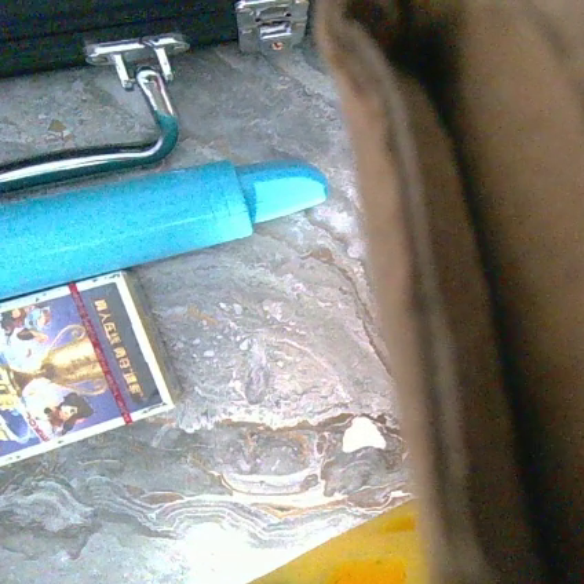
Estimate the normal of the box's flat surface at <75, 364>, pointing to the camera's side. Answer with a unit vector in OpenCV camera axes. (0.04, 0.02, -1.00)
